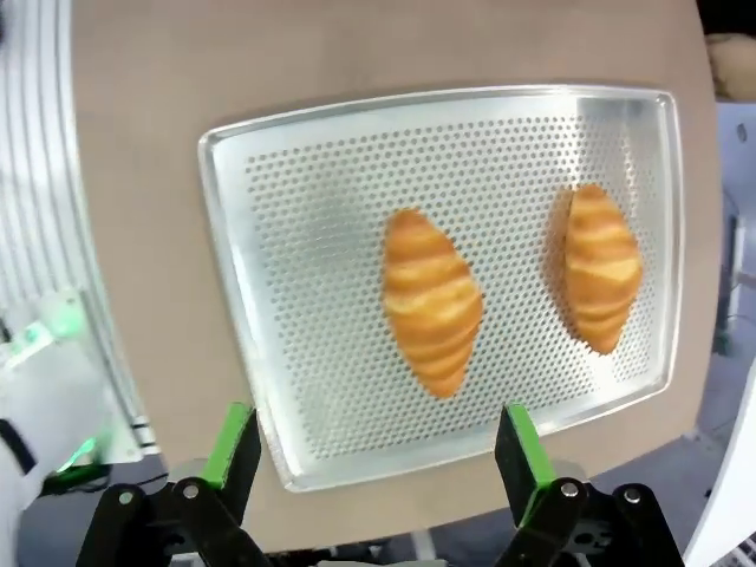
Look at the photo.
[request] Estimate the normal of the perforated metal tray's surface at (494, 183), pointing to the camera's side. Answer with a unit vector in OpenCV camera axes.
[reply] x=0.11, y=0.24, z=-0.96
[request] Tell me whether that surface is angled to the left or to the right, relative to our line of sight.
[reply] Right.
